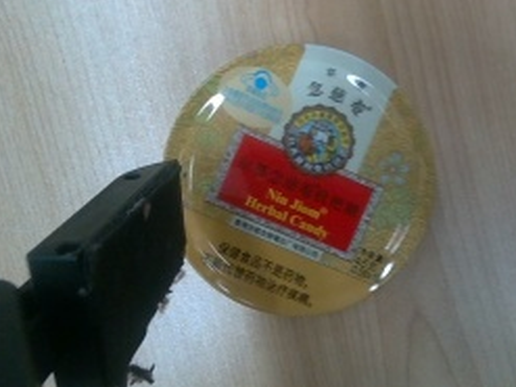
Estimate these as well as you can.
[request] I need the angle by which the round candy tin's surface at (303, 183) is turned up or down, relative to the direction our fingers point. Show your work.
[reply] Normal (right, down, forward): [-0.07, 0.11, -0.99]
Fingers: [0.12, -0.36, 0.92]
Result: up by 15°
